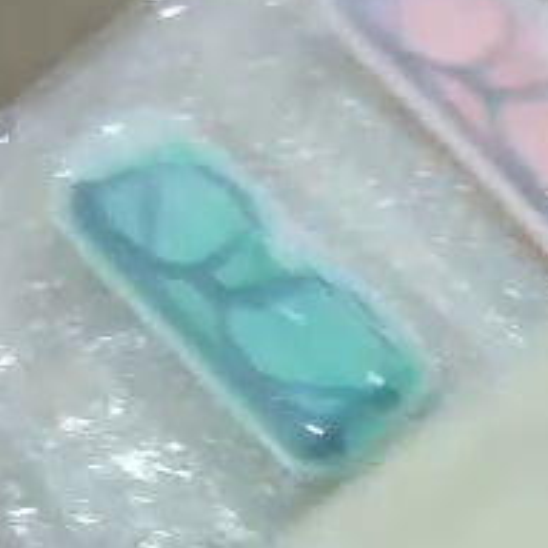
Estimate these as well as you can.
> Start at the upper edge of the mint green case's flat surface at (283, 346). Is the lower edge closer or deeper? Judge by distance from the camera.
Closer.
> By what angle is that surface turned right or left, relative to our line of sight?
Left by 4°.
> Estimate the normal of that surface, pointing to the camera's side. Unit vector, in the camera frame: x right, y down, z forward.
(-0.07, -0.50, -0.86)
